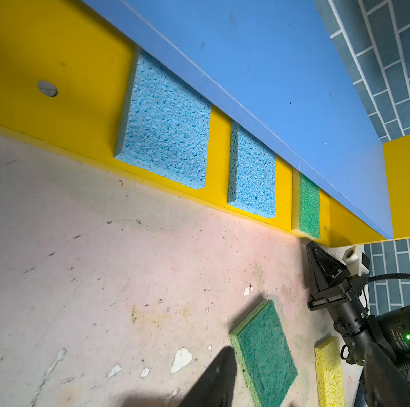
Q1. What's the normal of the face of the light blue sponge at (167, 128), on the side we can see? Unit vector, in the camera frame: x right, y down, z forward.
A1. x=0.58, y=-0.21, z=-0.79

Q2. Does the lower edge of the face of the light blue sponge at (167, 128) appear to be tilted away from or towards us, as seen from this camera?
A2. Towards us.

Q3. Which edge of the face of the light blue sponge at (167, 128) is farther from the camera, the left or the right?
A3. The right edge.

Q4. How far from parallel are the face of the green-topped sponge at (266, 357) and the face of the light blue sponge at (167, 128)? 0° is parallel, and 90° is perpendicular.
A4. 1°.

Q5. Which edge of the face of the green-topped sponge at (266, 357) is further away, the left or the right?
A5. The right edge.

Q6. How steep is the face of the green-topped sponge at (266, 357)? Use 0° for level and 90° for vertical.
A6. 1°.

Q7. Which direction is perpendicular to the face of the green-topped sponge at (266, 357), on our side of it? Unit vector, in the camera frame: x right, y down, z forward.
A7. x=0.58, y=-0.22, z=-0.79

